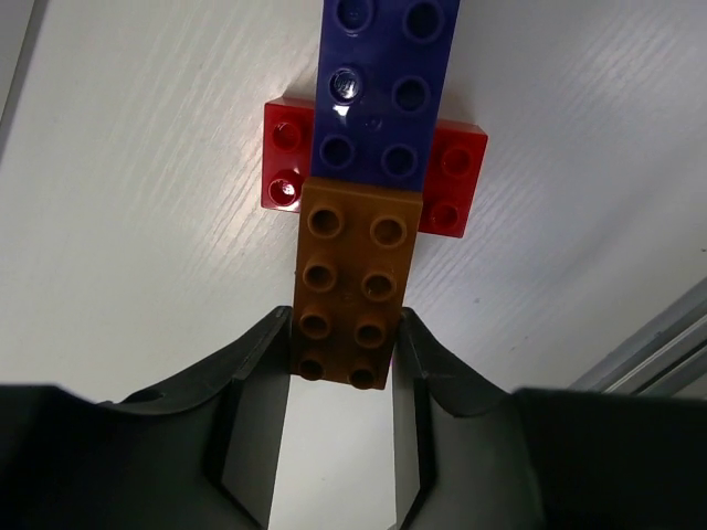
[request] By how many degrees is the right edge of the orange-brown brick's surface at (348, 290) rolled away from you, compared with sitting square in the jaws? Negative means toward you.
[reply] -5
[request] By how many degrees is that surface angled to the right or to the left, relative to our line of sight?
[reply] left by 6 deg
